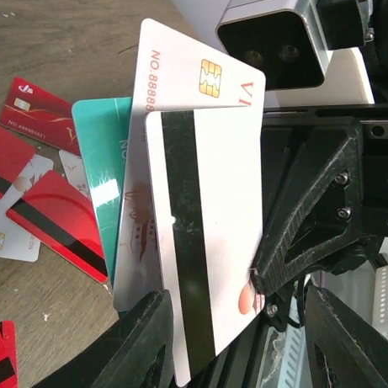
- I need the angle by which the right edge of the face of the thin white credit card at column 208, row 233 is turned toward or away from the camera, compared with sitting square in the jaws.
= Away by 53 deg.
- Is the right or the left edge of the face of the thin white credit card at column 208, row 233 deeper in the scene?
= Right.
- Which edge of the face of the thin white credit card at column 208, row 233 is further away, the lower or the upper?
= Lower.
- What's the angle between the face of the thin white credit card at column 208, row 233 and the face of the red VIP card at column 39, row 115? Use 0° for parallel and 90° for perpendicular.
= 31 deg.
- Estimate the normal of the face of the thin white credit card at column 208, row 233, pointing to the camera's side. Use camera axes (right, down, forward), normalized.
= [0.71, 0.11, -0.69]
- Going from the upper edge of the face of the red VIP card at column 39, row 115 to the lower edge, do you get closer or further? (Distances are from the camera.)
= Closer.
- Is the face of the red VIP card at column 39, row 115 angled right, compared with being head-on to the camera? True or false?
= True.
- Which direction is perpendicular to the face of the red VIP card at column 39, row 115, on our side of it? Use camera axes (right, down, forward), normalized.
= [0.68, -0.41, -0.61]
